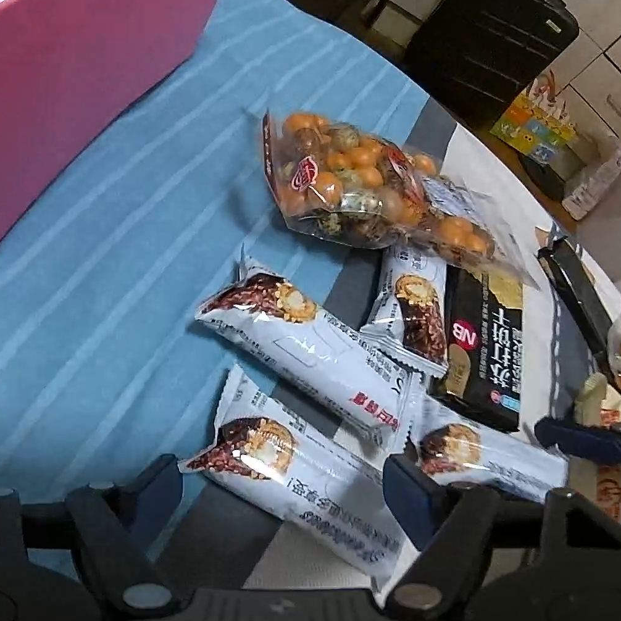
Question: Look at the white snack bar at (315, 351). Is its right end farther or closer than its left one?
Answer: Farther

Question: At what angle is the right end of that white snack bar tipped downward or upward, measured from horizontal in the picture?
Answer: Downward by 37 deg

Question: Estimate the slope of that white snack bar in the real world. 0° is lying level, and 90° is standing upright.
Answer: 1 deg

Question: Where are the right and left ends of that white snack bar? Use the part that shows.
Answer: (411, 424) and (218, 279)

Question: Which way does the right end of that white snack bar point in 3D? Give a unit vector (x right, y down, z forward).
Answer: [0.79, 0.60, 0.13]

